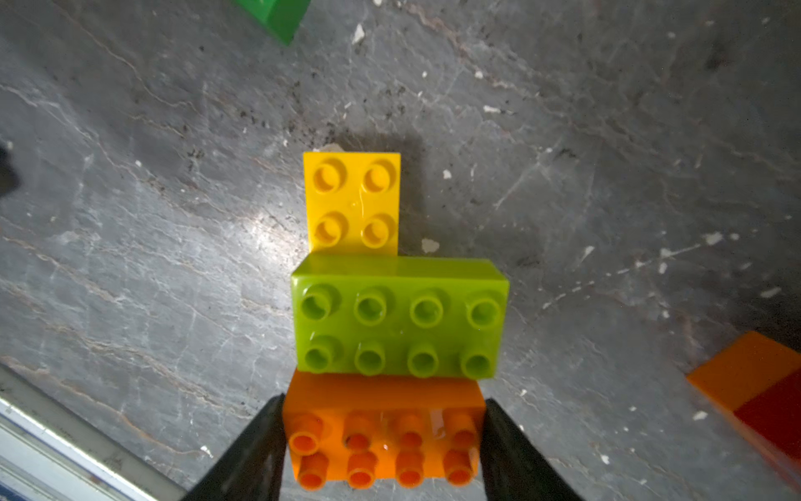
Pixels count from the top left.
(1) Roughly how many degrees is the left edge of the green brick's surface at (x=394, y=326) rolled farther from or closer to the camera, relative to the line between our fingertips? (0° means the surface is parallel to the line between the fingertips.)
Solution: 1° farther
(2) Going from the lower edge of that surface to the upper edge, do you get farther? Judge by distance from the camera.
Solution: No
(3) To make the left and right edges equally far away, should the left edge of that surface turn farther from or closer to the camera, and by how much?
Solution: 0°
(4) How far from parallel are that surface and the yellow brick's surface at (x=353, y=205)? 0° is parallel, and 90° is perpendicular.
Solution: 1°
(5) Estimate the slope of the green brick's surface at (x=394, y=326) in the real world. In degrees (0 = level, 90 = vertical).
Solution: 1°
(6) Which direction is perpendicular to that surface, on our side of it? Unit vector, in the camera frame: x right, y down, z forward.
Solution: x=0.02, y=0.28, z=-0.96
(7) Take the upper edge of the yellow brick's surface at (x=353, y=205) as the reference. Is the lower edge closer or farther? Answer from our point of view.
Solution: Farther
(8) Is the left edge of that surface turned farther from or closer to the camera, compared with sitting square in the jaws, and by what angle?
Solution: 0°
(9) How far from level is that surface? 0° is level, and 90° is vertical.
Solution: 2°
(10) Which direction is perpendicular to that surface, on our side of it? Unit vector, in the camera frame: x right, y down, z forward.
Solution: x=0.04, y=0.29, z=-0.96
